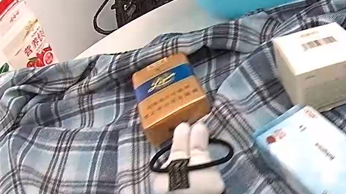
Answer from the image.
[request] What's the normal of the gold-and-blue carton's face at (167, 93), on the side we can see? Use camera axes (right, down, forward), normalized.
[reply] [-0.34, -0.74, -0.58]
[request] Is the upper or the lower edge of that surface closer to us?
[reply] The lower edge.
